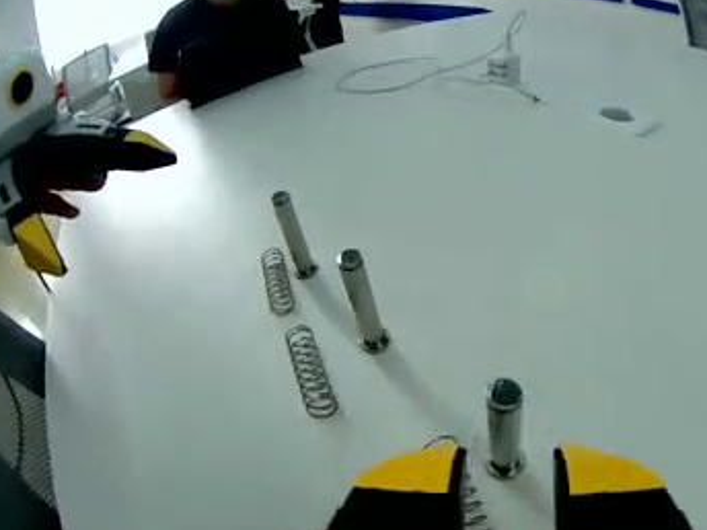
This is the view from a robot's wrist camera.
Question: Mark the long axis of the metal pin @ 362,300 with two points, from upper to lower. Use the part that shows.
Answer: 347,249 and 378,351

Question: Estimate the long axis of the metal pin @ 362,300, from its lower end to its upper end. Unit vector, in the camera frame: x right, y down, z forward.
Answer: x=-0.22, y=-0.76, z=-0.62

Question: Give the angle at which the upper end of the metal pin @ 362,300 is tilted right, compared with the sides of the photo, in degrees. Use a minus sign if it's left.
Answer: -17

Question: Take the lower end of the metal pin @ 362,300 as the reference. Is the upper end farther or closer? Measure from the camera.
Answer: Closer

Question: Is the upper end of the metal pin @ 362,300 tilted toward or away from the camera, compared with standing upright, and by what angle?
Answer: 0 deg

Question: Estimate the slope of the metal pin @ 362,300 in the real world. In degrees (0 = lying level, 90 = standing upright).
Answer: 90 deg

